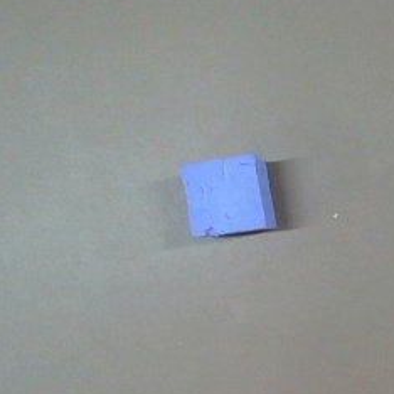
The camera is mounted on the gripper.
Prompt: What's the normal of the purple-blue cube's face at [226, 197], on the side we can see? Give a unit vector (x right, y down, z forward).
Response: (-0.26, -0.05, -0.96)

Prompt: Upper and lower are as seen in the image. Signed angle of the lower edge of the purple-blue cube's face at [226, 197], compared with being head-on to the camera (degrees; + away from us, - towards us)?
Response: -3

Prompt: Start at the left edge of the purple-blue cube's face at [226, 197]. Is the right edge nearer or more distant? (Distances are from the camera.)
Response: nearer

